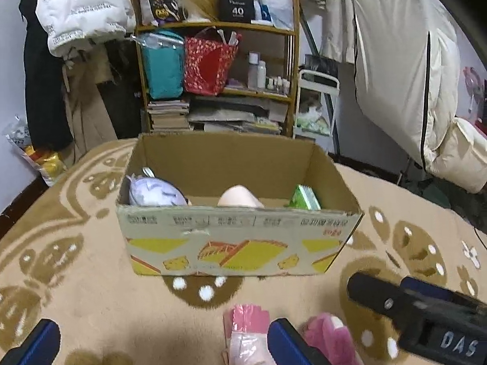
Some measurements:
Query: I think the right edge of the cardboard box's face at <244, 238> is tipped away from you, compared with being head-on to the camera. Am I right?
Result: Yes
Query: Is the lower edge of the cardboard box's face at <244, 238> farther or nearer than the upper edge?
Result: Farther
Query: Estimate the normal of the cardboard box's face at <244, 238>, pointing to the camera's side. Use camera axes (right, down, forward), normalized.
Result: x=0.16, y=0.62, z=-0.77
